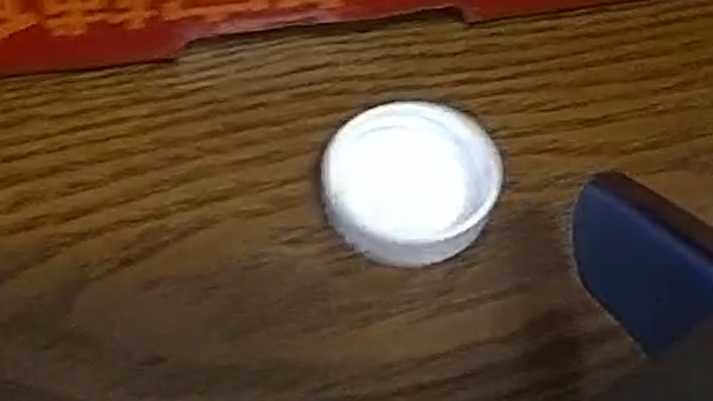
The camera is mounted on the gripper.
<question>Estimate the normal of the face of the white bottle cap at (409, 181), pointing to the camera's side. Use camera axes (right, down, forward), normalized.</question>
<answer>[0.06, -0.53, -0.85]</answer>
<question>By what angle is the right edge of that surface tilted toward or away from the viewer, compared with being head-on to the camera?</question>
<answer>away by 7 degrees</answer>
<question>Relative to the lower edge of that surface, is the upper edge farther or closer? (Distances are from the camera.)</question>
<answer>farther</answer>
